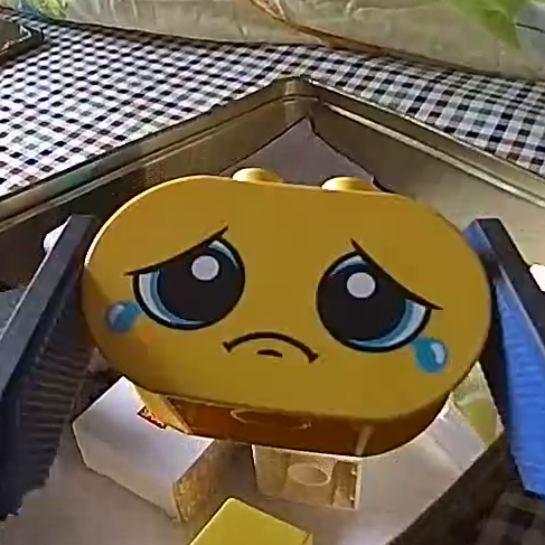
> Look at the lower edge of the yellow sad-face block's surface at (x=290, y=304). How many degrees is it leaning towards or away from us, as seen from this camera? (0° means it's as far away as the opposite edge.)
21° towards.
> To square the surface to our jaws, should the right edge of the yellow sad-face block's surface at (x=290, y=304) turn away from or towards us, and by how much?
Turn it 2° away from us.
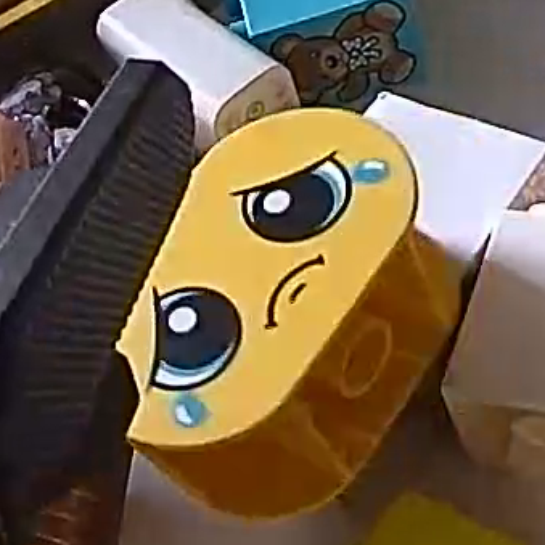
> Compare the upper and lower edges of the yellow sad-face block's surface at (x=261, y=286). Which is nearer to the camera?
Lower.
